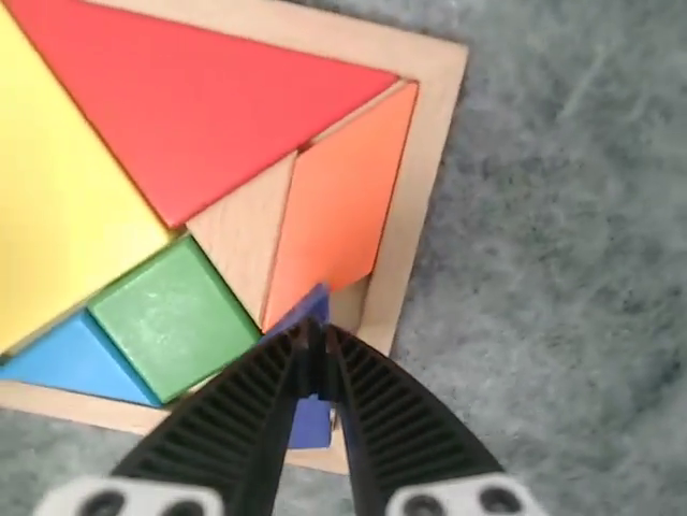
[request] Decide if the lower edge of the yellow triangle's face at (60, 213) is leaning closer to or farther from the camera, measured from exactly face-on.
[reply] farther
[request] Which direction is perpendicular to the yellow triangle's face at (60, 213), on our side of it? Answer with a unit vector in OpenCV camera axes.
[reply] x=-0.05, y=0.26, z=-0.97
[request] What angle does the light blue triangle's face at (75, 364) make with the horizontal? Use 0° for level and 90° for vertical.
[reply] 3°
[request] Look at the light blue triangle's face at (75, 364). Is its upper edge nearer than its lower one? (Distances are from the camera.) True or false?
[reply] true
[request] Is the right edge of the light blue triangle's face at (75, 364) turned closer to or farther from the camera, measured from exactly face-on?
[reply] closer
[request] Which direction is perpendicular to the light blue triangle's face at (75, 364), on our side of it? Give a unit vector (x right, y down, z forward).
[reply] x=-0.07, y=0.26, z=-0.96
